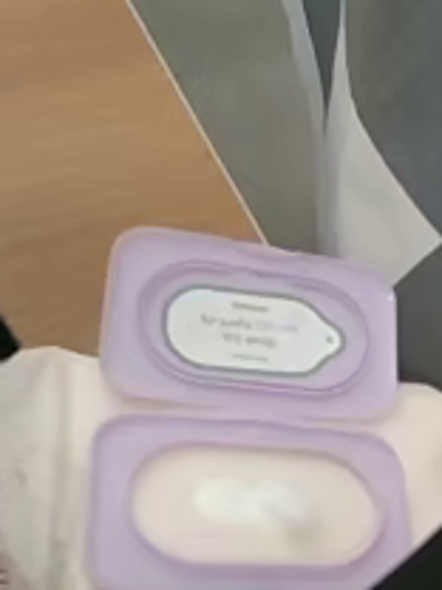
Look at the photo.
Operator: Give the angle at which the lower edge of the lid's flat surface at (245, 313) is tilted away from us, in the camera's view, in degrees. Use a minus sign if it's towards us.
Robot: -42
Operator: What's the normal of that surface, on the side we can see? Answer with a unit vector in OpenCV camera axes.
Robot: [0.07, -0.68, -0.73]
